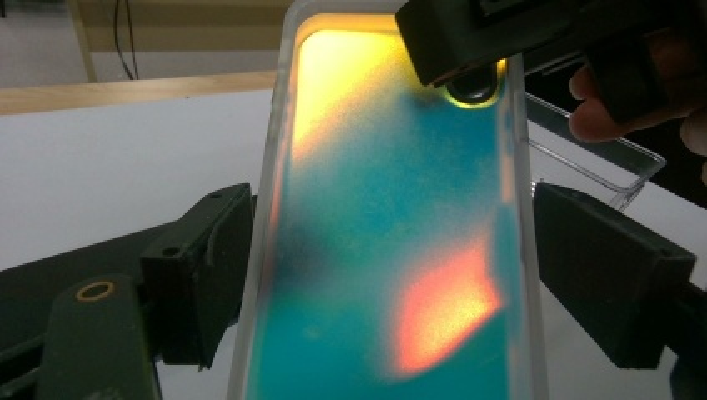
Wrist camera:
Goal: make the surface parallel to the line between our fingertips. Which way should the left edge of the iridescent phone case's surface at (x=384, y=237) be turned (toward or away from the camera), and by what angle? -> Turn it toward the camera by 1°.
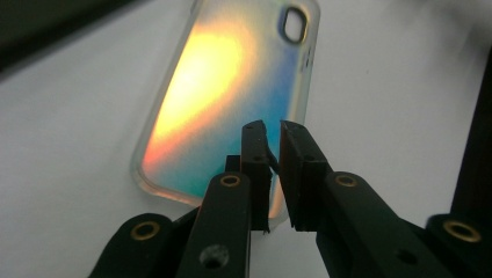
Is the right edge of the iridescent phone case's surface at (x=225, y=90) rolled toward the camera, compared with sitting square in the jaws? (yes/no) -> No.
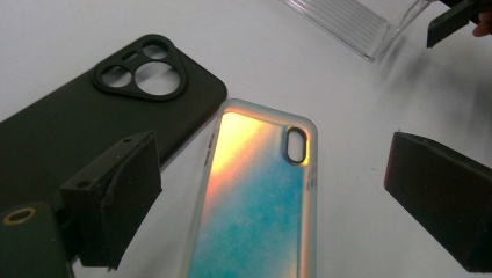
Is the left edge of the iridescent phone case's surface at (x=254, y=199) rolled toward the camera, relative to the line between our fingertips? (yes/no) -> Yes.
